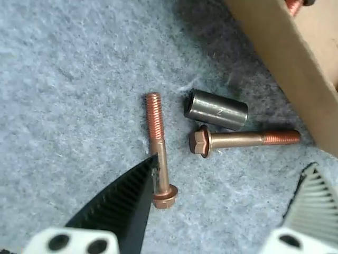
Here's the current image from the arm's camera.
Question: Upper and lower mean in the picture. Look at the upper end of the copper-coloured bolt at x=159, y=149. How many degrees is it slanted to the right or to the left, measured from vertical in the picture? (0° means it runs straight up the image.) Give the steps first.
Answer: Ends: upper x=150, y=92; lower x=167, y=208
Result: Left by 8°

